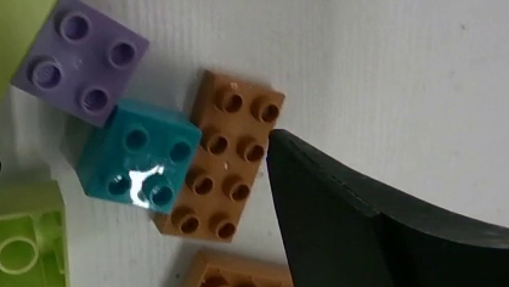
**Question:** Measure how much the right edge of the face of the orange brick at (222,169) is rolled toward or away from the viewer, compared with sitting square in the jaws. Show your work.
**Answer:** Normal (right, down, forward): x=0.49, y=0.33, z=-0.81
Line between the fingertips: x=0.98, y=-0.03, z=0.20
Result: 18 degrees away from the viewer.

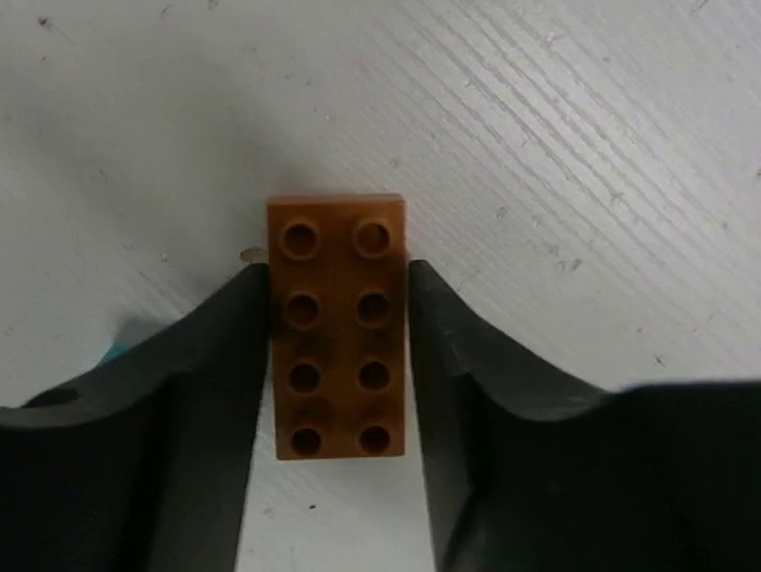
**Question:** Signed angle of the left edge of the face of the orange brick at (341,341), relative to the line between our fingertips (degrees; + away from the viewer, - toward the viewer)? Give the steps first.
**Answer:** Normal (right, down, forward): x=0.07, y=0.25, z=-0.97
Line between the fingertips: x=1.00, y=-0.01, z=0.02
Result: -3

